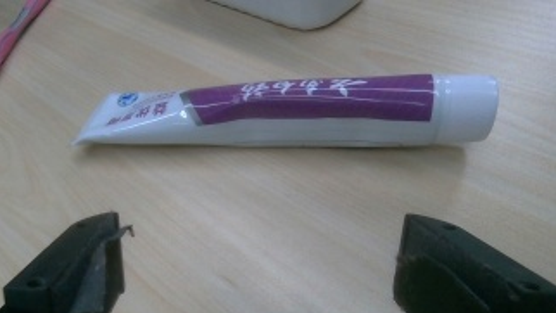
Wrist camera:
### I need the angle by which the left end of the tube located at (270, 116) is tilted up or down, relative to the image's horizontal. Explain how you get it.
Ends: left (72, 123); right (496, 109)
Result: 2° down.

